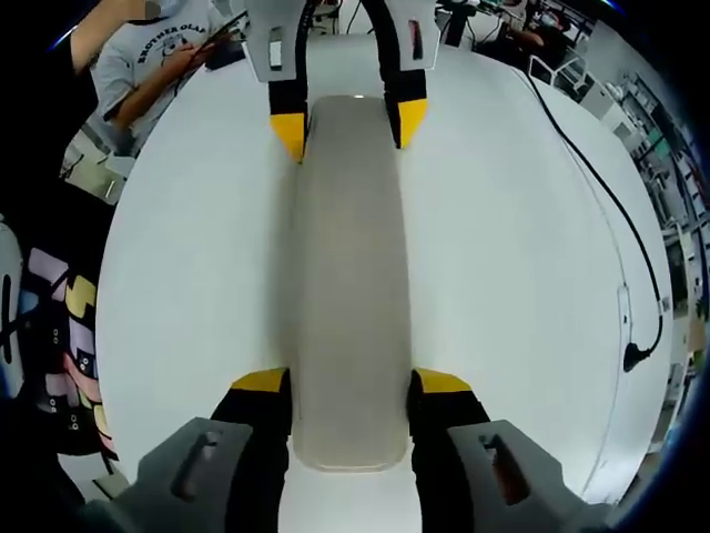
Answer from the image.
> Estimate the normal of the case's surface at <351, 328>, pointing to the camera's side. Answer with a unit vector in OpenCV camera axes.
x=0.09, y=-0.32, z=-0.94
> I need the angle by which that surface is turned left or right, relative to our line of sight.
4° right.
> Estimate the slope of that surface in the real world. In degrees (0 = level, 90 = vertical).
6°.
